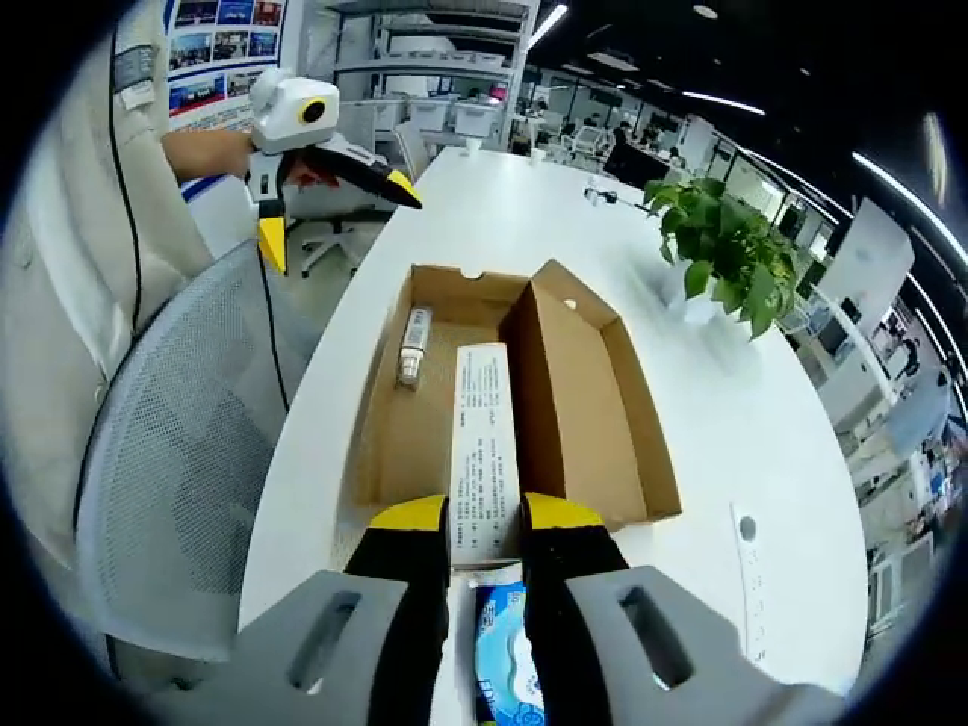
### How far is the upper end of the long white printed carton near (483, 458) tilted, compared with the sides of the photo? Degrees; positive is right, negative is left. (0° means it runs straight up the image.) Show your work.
Ends: upper (481, 344); lower (485, 571)
Result: -1

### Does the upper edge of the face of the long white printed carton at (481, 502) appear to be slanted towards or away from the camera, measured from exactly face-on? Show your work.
Normal (right, down, forward): (-0.01, -0.73, -0.68)
Result: away

